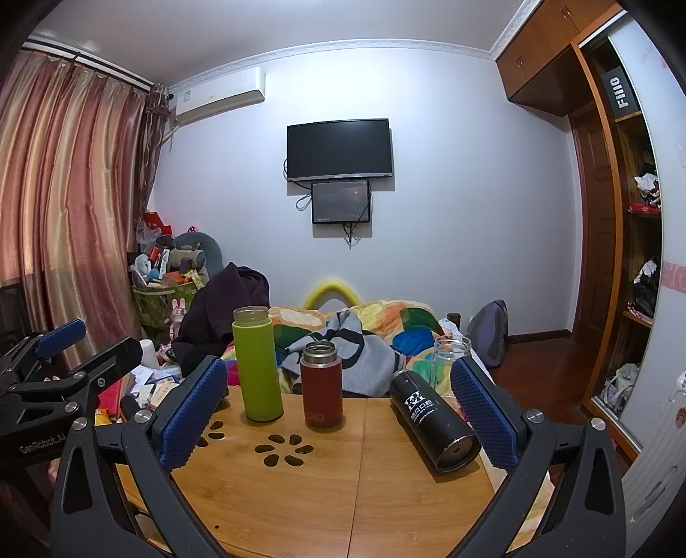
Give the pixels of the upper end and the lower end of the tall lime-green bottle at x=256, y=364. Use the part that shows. x=251, y=306 and x=264, y=421
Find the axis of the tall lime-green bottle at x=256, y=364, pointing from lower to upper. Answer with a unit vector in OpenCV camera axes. [-0.01, -1.00, -0.09]
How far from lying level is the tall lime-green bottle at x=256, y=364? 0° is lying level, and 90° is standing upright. 88 deg
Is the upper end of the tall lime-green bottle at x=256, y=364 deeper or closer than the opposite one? Closer
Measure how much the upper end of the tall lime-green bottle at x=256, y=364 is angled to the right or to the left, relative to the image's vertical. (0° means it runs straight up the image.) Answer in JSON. {"direction": "left", "degrees": 7}
